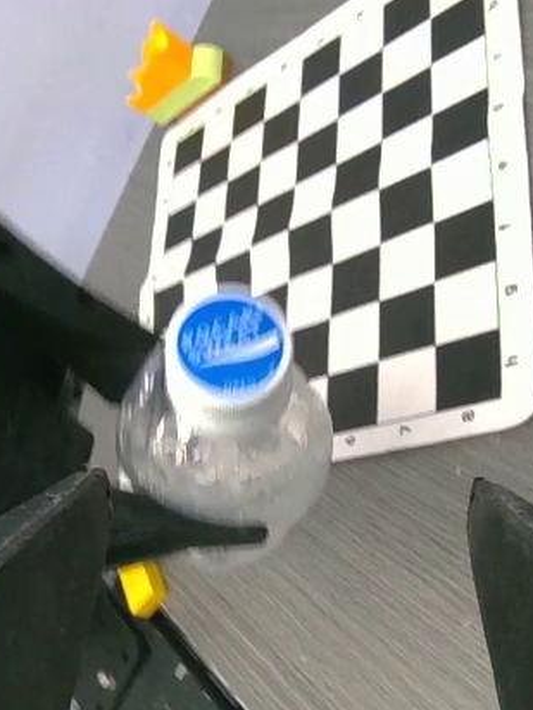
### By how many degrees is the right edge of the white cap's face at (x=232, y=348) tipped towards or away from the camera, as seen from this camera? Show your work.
Normal (right, down, forward): x=0.01, y=-0.32, z=-0.95
Result: 2 degrees towards

